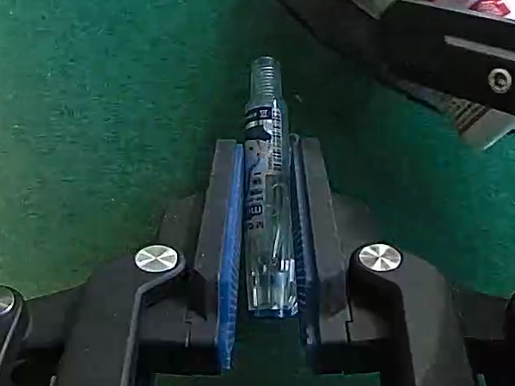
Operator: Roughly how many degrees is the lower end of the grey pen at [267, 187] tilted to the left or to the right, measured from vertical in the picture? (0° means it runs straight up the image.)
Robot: To the right by 1 deg.
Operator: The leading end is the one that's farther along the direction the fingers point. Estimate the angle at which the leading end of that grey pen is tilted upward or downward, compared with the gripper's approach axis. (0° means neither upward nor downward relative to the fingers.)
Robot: Upward by 25 deg.
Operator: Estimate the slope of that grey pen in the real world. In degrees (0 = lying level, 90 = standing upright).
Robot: 13 deg.
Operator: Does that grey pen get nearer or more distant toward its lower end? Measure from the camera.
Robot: Nearer.
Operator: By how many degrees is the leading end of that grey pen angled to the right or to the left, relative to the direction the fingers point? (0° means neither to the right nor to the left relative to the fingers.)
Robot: 0 deg.
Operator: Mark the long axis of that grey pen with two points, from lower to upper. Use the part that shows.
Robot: [269, 317] and [264, 57]
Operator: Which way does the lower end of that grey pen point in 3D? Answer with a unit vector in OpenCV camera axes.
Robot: x=0.00, y=0.86, z=-0.52
